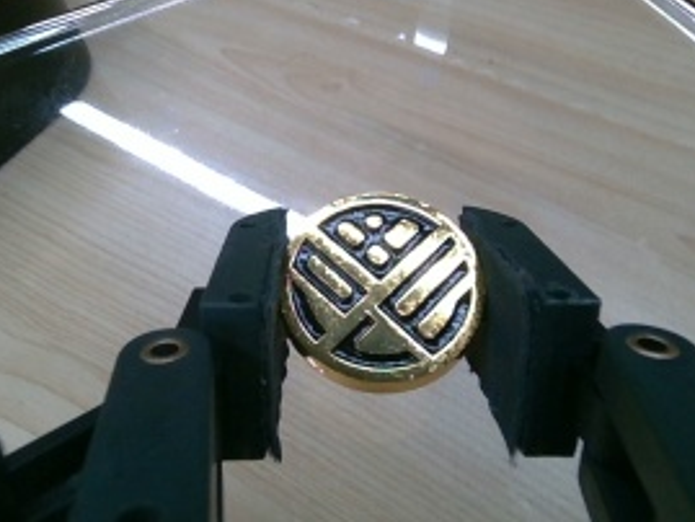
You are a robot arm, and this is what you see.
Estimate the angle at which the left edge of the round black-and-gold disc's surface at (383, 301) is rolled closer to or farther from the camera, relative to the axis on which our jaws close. Farther from the camera by 6 degrees
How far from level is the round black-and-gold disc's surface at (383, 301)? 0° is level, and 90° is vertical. 4 degrees
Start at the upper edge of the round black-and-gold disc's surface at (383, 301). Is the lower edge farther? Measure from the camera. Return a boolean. False
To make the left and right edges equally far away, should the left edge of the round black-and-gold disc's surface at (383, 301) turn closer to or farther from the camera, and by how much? 0 degrees
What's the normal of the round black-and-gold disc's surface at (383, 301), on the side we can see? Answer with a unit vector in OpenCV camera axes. [-0.06, -0.42, -0.90]
